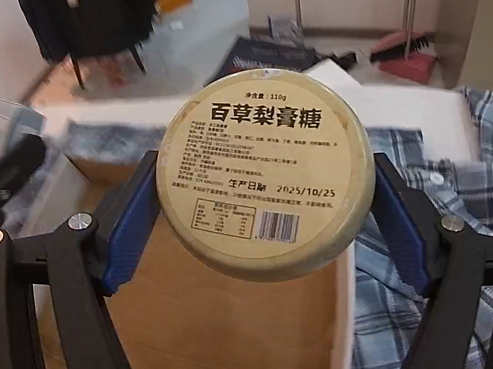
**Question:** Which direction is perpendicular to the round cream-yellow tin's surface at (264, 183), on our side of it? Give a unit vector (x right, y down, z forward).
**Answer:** x=-0.21, y=-0.24, z=-0.95

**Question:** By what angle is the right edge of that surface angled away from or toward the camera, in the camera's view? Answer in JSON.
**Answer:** {"direction": "toward", "degrees": 10}

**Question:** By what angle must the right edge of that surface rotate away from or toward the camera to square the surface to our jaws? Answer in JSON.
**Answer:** {"turn": "away", "degrees": 10}

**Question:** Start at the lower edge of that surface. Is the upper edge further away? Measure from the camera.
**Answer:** yes

